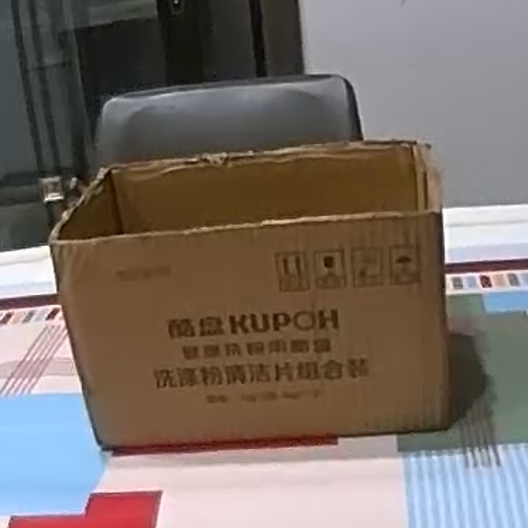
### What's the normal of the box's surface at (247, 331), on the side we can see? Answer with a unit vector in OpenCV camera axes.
x=-0.11, y=0.42, z=-0.90

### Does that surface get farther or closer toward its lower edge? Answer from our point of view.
Farther

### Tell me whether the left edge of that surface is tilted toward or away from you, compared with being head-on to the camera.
Away

